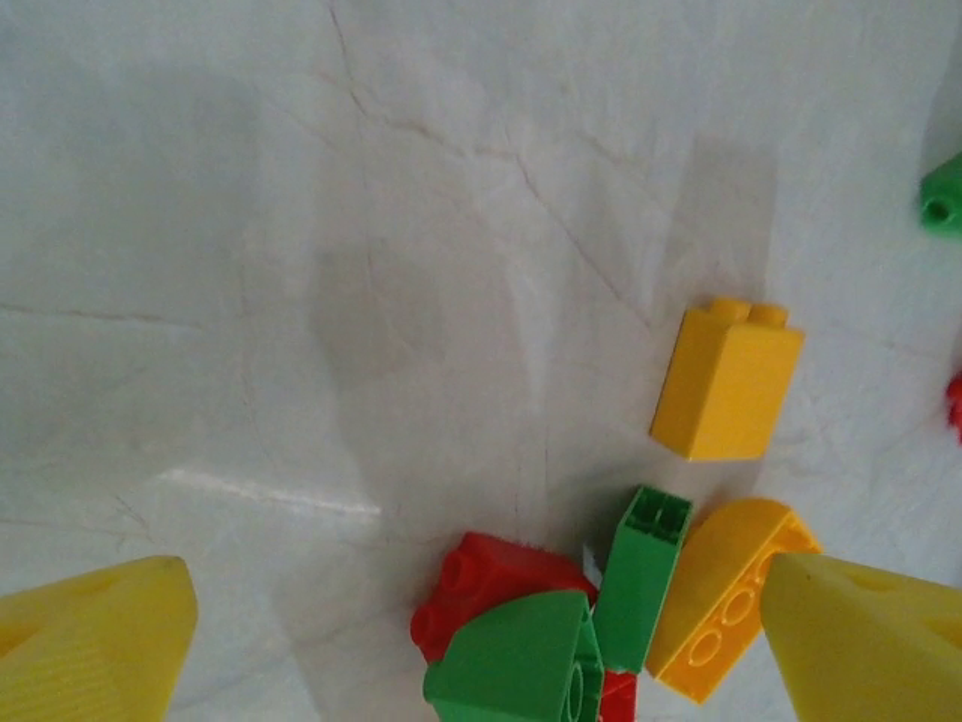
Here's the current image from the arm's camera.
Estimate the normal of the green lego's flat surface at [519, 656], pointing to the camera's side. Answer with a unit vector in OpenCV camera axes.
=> x=-0.22, y=-0.87, z=-0.44
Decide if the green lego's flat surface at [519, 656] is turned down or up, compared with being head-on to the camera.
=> Up
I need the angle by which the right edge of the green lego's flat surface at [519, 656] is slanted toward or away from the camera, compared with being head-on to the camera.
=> Toward by 12 degrees
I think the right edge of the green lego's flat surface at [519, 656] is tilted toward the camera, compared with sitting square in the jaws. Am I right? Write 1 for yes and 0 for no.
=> 1
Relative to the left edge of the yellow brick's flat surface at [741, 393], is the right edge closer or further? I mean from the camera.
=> Further
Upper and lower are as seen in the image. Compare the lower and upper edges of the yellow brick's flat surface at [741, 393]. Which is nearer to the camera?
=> Upper
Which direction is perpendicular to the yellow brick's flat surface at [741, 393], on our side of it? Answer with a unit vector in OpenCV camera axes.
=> x=0.42, y=0.31, z=-0.85
